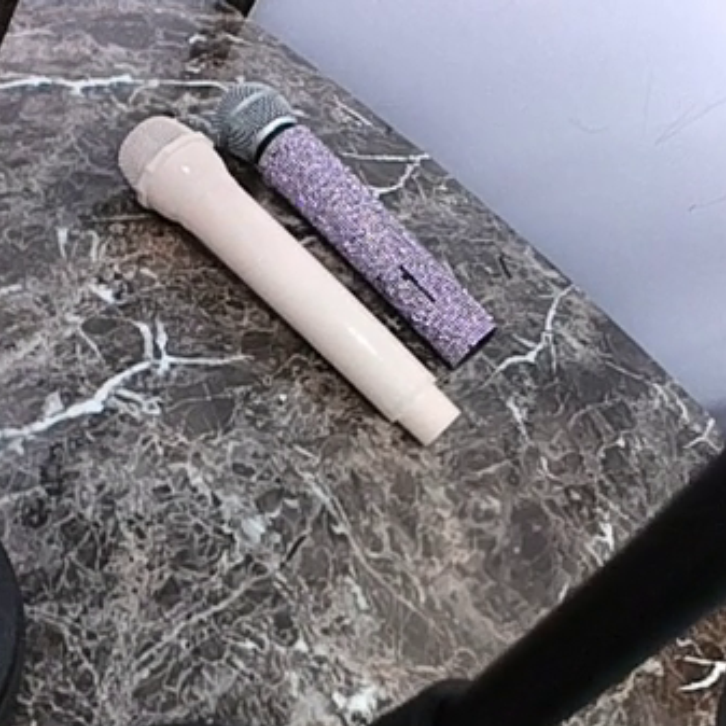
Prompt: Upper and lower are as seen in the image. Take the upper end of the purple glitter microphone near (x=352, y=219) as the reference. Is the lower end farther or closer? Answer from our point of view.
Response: Closer.

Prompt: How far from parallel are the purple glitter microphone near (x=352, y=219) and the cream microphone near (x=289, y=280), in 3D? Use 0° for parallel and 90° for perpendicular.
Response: 7 degrees.

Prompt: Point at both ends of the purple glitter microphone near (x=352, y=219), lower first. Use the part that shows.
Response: (x=476, y=349) and (x=224, y=94)

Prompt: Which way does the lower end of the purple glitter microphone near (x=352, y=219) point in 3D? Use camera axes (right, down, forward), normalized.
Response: [0.66, 0.72, -0.22]

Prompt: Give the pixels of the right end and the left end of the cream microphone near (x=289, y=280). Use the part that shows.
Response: (x=441, y=432) and (x=135, y=129)

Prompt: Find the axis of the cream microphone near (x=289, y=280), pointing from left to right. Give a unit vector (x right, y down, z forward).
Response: [0.70, 0.70, -0.10]

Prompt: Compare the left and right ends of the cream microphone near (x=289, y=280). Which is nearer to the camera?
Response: The right end.

